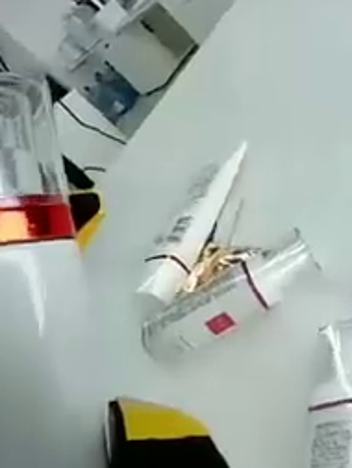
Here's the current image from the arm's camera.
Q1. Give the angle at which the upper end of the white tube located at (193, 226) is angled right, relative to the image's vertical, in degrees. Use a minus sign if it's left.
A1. 31

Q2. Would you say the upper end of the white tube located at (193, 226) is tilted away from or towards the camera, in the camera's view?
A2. away

